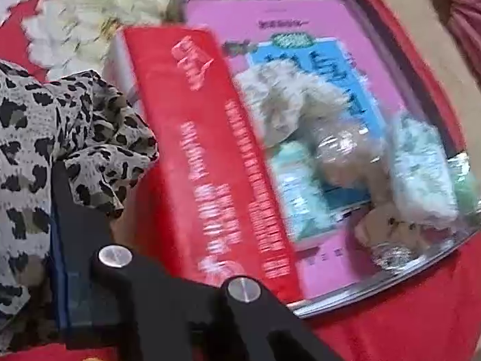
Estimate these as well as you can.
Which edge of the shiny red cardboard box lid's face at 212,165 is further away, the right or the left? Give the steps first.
Normal (right, down, forward): (0.40, -0.45, -0.80)
Result: Right
